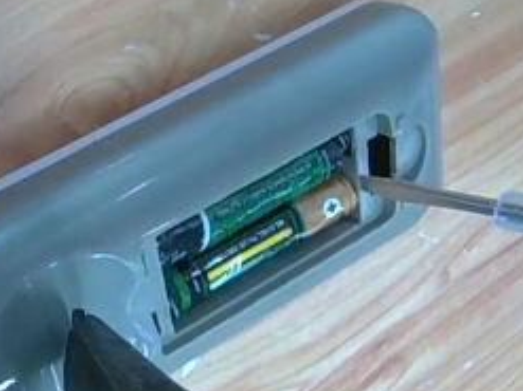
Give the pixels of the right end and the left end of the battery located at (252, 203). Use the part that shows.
(353, 145) and (158, 257)
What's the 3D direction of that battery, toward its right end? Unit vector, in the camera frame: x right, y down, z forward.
[0.74, -0.44, 0.50]
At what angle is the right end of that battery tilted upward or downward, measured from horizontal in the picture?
up by 30 degrees
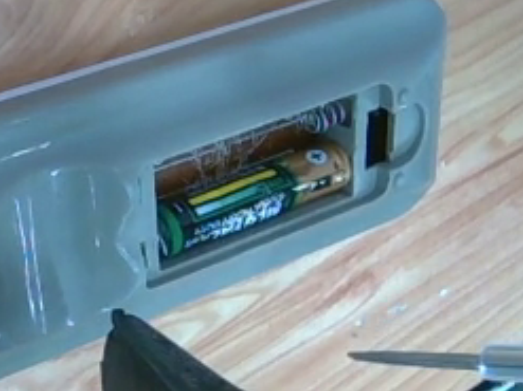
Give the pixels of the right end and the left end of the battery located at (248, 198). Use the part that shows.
(349, 160) and (152, 234)
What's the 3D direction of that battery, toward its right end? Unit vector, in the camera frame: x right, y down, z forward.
[0.75, -0.30, 0.60]
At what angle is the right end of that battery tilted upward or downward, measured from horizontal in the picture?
up by 21 degrees
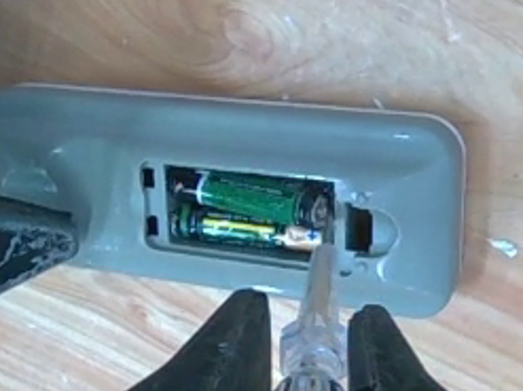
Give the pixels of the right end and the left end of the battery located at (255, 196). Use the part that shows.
(332, 208) and (177, 184)
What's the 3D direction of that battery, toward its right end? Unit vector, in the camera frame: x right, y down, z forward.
[0.91, 0.14, -0.38]
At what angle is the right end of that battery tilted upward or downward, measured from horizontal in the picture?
down by 9 degrees
